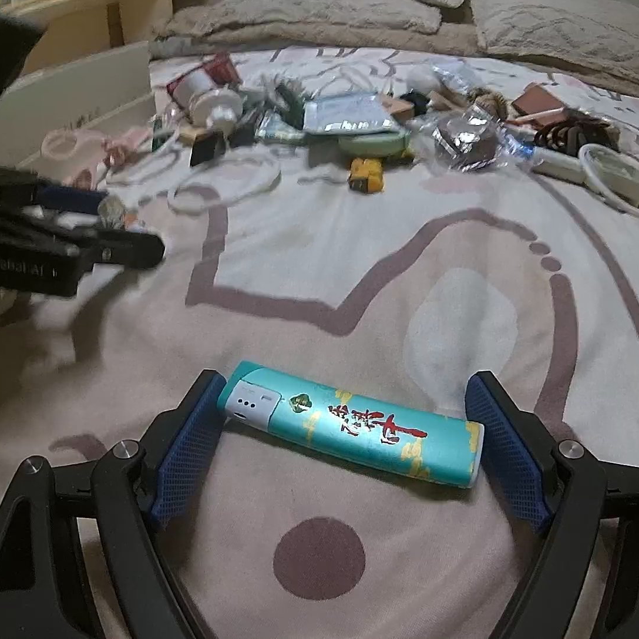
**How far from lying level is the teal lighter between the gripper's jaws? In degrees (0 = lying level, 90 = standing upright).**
0 deg

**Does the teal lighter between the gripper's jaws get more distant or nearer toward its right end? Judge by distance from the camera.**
Nearer

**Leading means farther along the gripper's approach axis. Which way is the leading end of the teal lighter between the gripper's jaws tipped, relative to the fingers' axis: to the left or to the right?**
To the left

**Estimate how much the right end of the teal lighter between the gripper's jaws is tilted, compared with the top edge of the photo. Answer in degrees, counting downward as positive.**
17

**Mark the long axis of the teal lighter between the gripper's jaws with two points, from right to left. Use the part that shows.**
(481, 462) and (225, 382)

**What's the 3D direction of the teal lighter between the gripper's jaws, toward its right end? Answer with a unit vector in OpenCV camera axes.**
[0.91, 0.25, -0.33]

